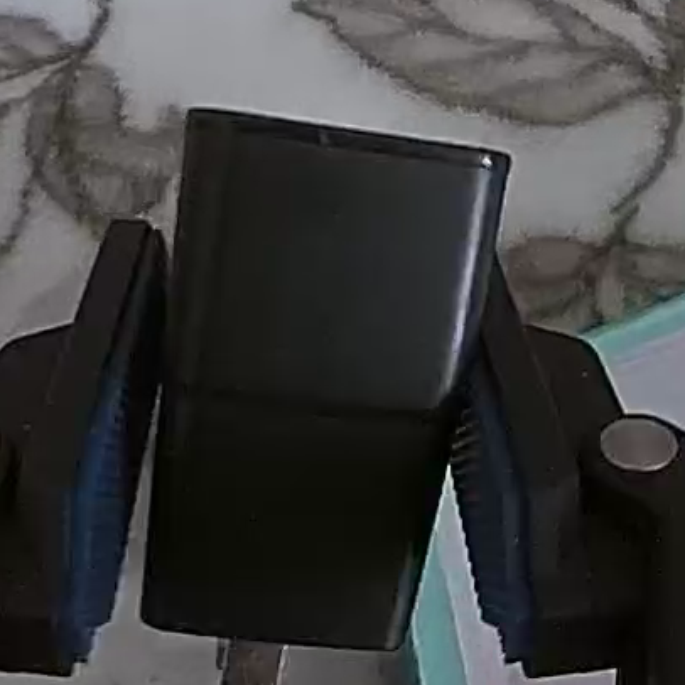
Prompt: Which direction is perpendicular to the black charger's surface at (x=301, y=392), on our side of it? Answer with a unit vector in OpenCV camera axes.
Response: x=-0.01, y=0.31, z=-0.95

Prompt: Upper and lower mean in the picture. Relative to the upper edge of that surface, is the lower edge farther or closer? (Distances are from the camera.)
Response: farther

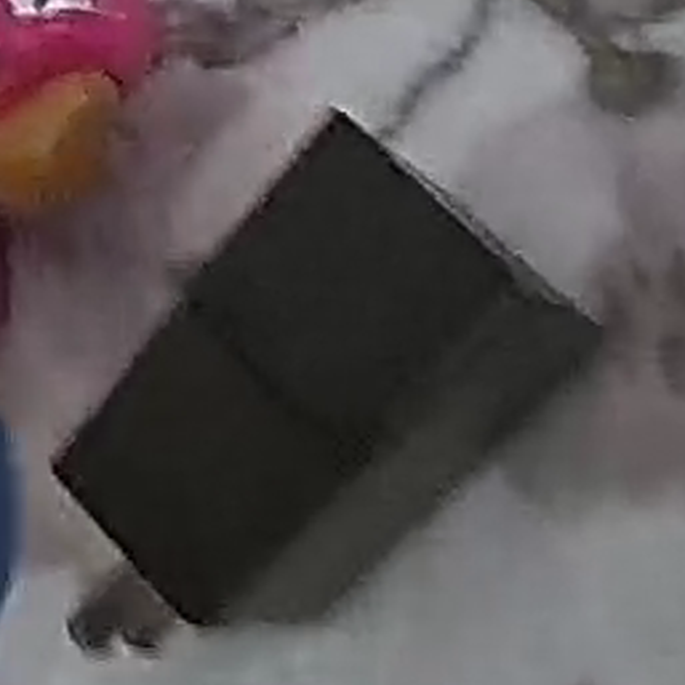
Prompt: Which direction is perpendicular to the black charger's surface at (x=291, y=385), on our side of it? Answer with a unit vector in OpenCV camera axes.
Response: x=-0.36, y=-0.11, z=-0.93

